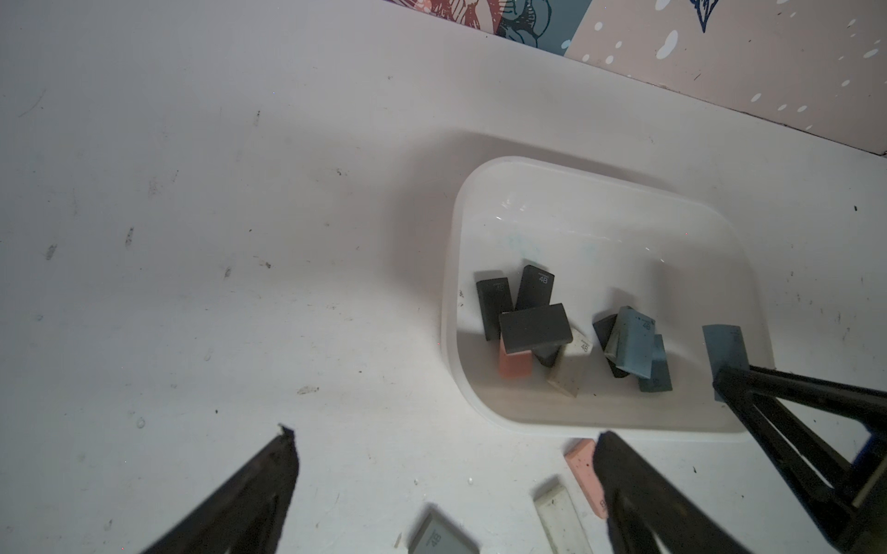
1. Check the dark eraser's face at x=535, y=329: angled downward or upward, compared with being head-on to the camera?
Up.
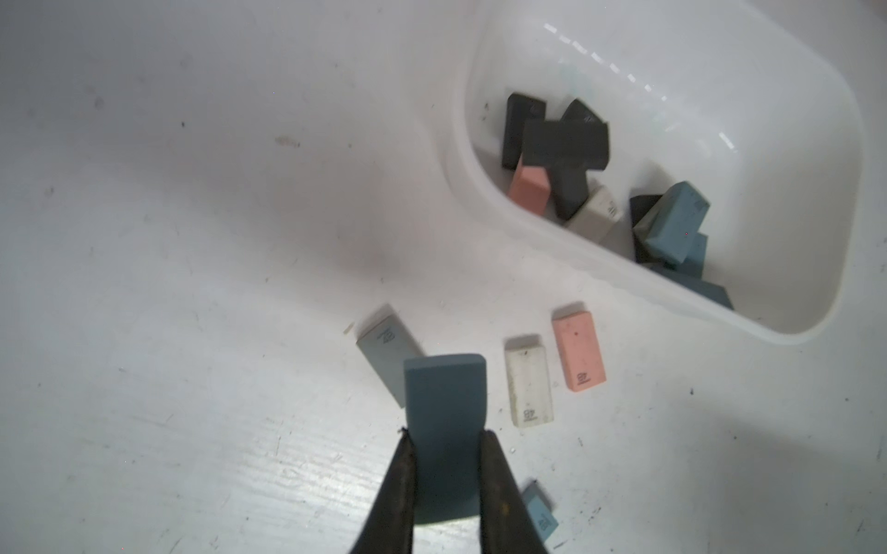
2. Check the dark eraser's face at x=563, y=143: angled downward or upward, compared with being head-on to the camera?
Up.
